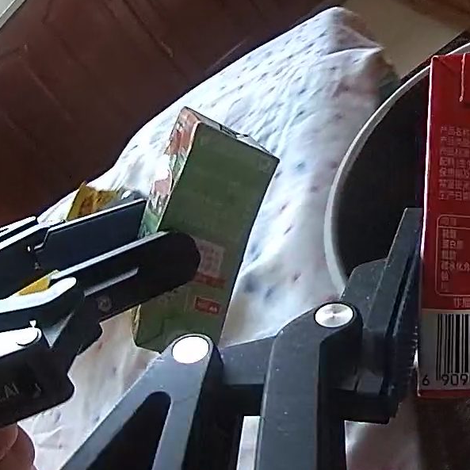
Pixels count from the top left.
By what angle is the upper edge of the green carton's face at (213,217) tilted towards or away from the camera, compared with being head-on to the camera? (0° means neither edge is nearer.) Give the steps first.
Normal (right, down, forward): x=0.28, y=0.51, z=-0.81
Result: towards by 30 degrees
